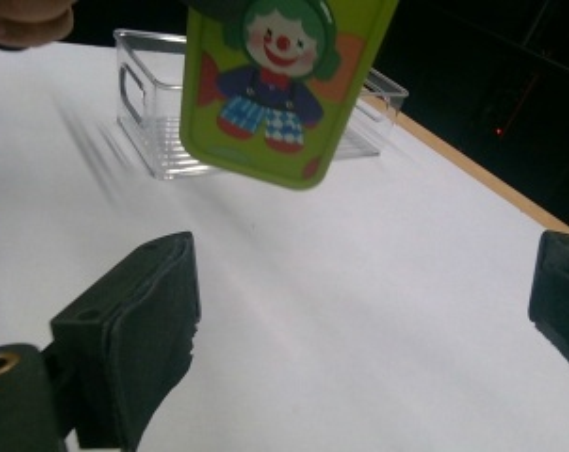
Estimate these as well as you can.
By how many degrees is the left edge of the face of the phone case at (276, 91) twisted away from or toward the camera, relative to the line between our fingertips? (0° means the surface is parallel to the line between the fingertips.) 5 deg away
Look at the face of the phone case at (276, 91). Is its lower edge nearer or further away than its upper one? further away
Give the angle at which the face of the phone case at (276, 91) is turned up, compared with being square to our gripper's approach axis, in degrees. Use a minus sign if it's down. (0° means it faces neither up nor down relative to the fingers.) -25
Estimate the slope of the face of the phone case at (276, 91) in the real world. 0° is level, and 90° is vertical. 83 deg
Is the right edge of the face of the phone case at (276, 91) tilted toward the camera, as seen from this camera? yes
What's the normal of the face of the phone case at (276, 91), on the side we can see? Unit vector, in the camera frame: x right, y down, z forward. [-0.16, 0.67, -0.72]
